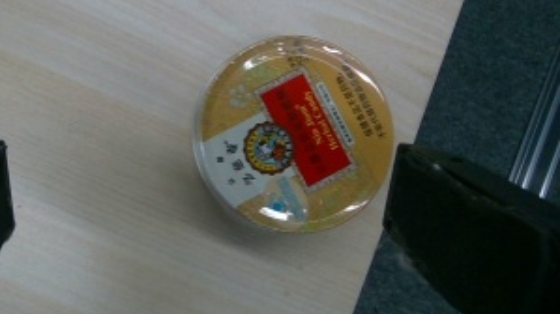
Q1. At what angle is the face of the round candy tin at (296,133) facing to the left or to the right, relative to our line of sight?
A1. right by 22°

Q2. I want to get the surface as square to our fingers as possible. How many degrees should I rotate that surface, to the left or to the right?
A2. turn it left by 3°

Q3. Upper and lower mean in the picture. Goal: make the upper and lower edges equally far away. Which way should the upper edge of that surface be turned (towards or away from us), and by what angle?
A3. turn it towards us by 6°

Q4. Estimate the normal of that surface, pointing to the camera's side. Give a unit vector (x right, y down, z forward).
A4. x=0.33, y=-0.04, z=-0.94

